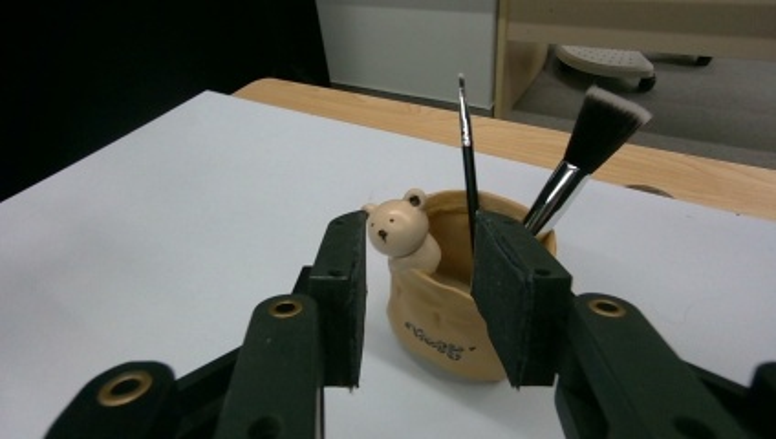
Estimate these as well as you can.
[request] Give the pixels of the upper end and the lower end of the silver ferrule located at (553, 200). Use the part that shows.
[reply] (576, 166) and (531, 232)
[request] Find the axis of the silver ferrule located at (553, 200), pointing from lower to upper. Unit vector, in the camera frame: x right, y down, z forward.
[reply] (0.42, -0.83, -0.36)
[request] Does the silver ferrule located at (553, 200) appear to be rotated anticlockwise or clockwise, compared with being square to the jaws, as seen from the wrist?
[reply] clockwise
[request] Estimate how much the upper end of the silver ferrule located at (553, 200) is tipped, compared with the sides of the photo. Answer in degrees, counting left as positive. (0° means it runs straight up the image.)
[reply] -34
